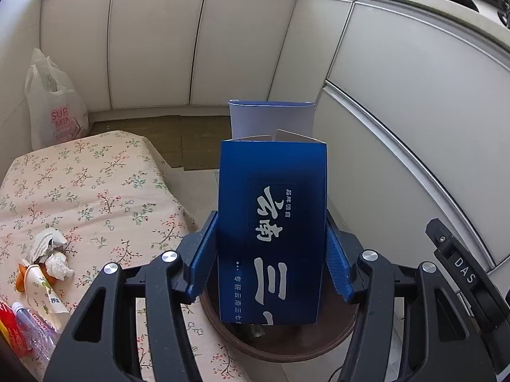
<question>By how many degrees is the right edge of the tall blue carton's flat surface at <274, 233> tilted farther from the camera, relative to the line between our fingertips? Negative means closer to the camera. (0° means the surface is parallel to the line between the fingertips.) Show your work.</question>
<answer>Normal (right, down, forward): [-0.09, 0.01, -1.00]
Line between the fingertips: [1.00, 0.01, -0.06]
Result: -2</answer>
